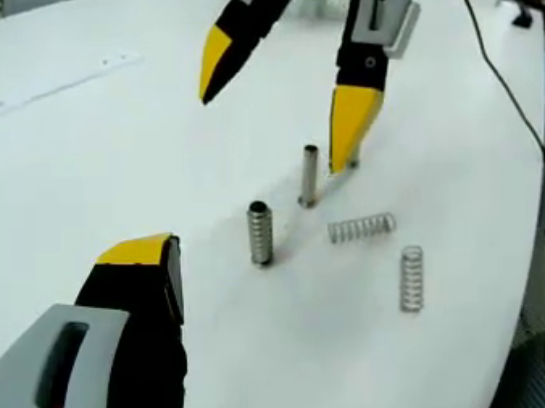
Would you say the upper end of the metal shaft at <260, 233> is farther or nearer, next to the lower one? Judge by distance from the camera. Nearer.
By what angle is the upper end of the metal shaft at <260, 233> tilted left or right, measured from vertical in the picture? 3 degrees left.
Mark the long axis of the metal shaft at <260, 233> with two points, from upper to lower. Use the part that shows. <259, 200> and <262, 265>
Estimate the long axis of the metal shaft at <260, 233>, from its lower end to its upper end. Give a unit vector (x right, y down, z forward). x=0.01, y=-0.71, z=-0.70
